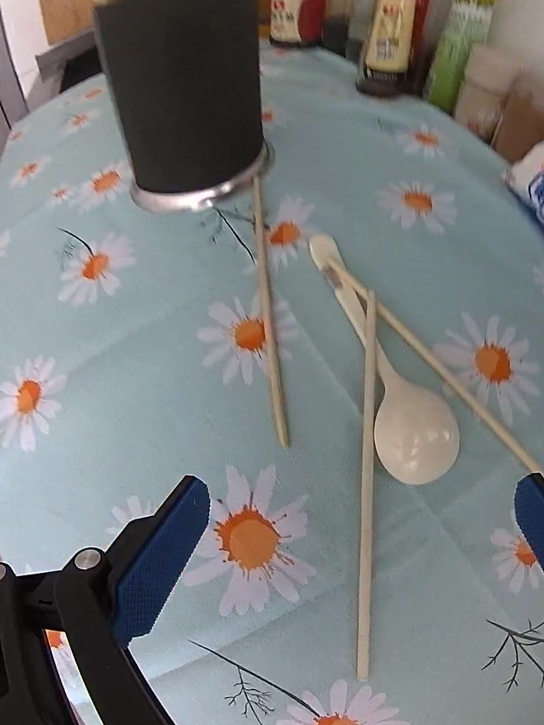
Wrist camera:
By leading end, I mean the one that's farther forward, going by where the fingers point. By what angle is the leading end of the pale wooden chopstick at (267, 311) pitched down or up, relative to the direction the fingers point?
53 degrees up.
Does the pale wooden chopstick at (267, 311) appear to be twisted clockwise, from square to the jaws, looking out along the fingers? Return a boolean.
False
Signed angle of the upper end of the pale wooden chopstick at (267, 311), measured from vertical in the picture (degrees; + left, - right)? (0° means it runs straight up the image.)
6
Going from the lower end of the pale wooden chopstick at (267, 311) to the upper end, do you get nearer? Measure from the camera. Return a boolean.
False
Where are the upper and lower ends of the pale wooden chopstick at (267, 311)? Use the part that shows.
(257, 175) and (284, 447)
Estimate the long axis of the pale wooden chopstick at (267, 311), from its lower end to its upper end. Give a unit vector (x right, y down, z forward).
x=-0.11, y=-0.90, z=0.43
